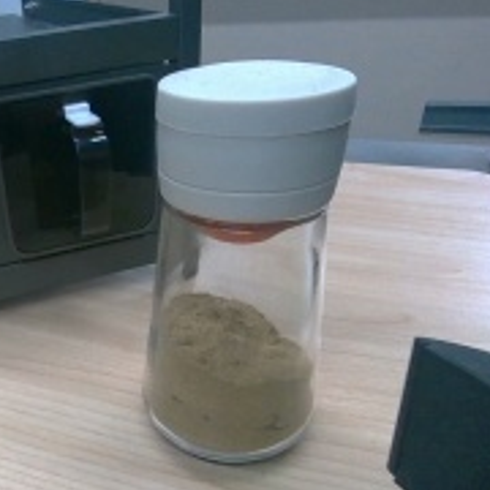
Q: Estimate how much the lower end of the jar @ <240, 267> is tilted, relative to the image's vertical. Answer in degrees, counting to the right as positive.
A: -2
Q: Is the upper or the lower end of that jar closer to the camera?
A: Upper.
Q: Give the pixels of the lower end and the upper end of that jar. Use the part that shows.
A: <233, 463> and <246, 61>
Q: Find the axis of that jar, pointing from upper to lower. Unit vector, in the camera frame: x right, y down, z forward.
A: [-0.02, 0.93, 0.38]
